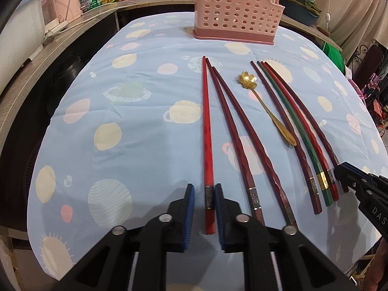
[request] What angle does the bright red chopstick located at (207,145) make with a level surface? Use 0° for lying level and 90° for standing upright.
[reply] 0 degrees
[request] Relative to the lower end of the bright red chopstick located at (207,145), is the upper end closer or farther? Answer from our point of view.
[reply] Farther
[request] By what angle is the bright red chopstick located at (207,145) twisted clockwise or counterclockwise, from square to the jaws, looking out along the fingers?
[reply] 2 degrees counterclockwise
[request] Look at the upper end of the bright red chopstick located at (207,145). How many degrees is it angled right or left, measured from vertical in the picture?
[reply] 2 degrees left
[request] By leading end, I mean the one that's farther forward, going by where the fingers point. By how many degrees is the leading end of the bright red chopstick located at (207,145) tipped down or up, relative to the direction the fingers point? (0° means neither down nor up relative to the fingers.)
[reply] 47 degrees up
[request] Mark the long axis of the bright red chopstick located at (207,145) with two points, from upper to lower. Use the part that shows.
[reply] (204,56) and (210,234)
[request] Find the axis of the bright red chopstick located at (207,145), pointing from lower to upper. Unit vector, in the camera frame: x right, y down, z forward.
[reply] (0.01, -0.88, 0.47)
